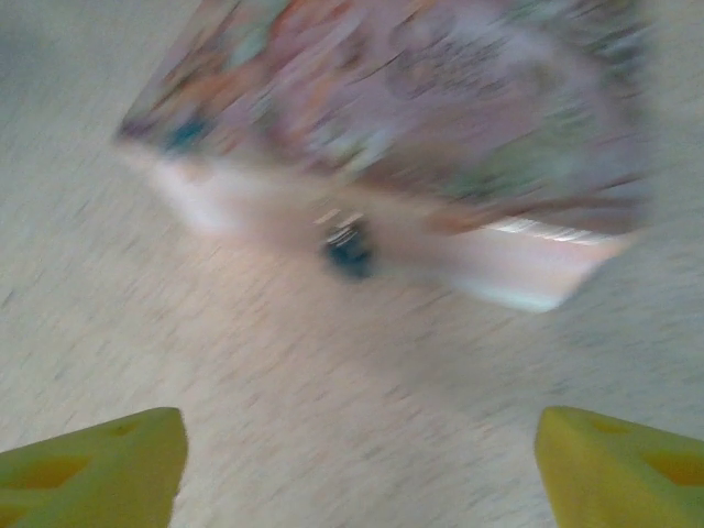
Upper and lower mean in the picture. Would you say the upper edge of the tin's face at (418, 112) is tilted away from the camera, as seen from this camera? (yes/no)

Yes

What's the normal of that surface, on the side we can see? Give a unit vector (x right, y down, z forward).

[-0.10, -0.42, -0.90]

